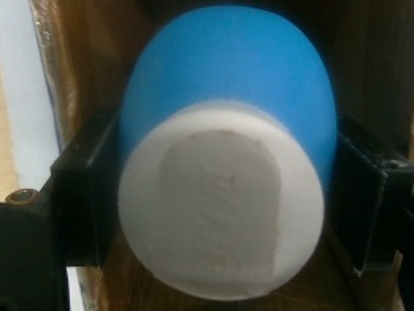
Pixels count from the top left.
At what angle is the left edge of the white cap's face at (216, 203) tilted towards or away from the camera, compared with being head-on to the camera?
0°.
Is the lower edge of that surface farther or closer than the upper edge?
Farther.
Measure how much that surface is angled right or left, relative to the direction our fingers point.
Left by 5°.
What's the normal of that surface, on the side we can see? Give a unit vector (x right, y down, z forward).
x=-0.02, y=0.30, z=-0.95
